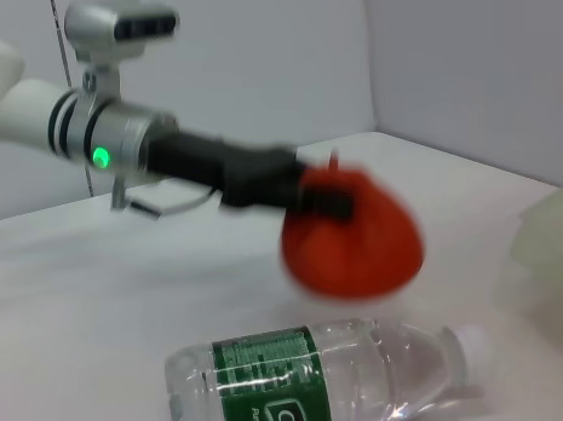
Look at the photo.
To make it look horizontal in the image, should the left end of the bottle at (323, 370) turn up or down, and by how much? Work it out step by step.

Ends: left (166, 386); right (491, 353)
Result: Turn it 6° up.

